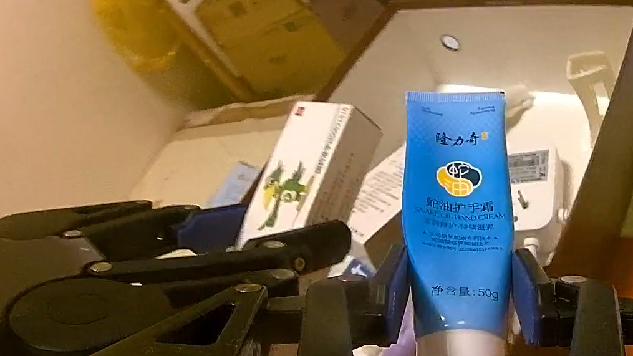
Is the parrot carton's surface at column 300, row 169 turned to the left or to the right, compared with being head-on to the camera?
left
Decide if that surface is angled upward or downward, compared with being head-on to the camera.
up
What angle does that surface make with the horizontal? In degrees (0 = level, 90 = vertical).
12 degrees
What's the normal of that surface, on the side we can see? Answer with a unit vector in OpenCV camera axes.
[-0.58, -0.40, -0.71]
